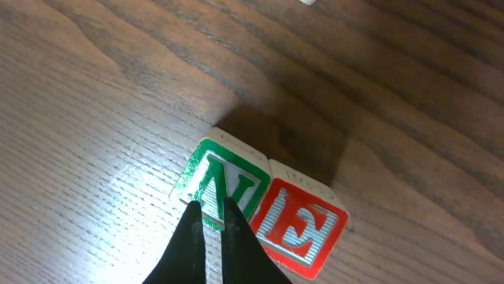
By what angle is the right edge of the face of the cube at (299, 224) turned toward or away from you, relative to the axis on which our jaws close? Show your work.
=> Normal (right, down, forward): [0.02, 0.15, -0.99]
Line between the fingertips: [0.99, 0.00, 0.15]
Result: 8° toward me
